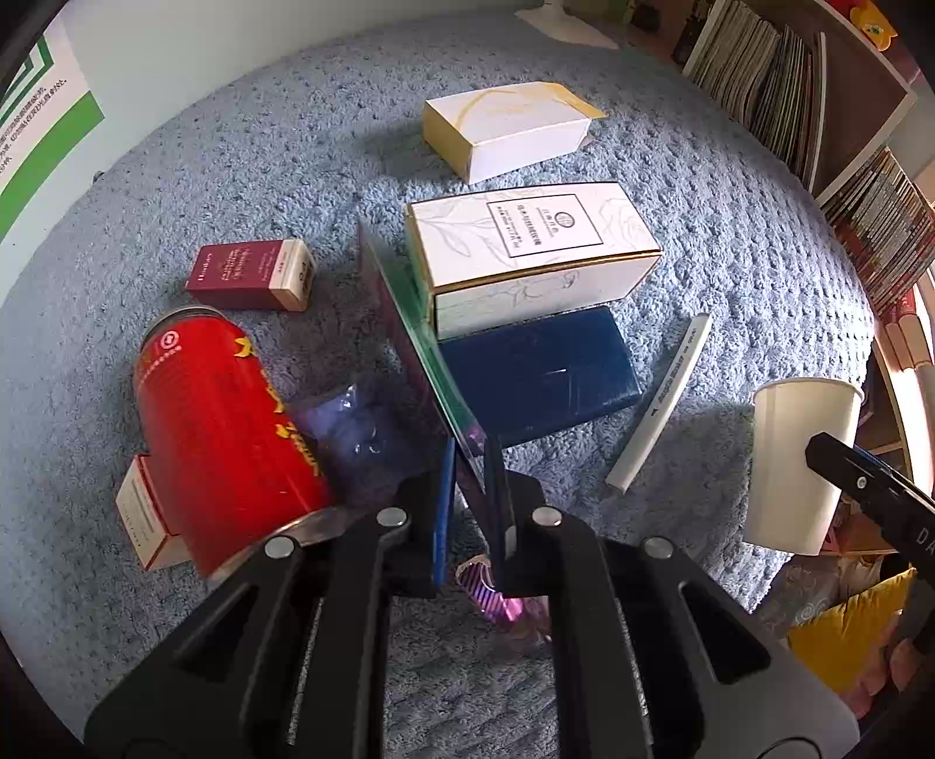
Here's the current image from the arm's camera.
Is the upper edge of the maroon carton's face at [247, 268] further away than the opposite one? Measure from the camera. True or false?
True
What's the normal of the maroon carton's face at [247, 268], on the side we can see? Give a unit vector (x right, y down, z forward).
x=0.08, y=-0.24, z=-0.97
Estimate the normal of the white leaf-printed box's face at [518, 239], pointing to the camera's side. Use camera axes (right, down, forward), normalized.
x=0.07, y=-0.24, z=-0.97
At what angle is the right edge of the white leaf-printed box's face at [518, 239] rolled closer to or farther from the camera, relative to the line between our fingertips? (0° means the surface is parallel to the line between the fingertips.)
Farther by 3°
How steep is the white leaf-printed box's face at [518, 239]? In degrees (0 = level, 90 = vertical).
1°
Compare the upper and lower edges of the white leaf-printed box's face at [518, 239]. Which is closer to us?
Lower
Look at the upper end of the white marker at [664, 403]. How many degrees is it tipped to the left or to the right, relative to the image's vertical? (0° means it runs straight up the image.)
Right by 28°
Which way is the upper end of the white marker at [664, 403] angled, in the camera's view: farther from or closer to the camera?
Farther
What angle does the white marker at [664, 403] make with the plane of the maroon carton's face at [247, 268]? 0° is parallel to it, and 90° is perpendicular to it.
0°
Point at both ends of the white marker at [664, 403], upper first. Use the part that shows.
[707, 313] and [612, 488]
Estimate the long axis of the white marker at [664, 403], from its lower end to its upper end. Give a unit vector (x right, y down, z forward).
x=0.64, y=-0.74, z=0.23
